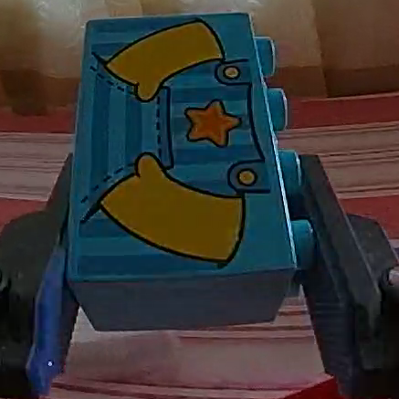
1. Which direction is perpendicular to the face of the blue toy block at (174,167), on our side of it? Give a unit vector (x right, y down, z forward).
[-0.01, -0.48, -0.88]
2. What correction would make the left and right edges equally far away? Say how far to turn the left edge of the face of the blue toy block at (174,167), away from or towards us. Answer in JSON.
{"turn": "towards", "degrees": 3}
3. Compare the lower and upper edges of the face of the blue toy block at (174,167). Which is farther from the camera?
Upper.
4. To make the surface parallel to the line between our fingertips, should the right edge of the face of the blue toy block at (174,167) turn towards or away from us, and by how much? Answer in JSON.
{"turn": "away", "degrees": 2}
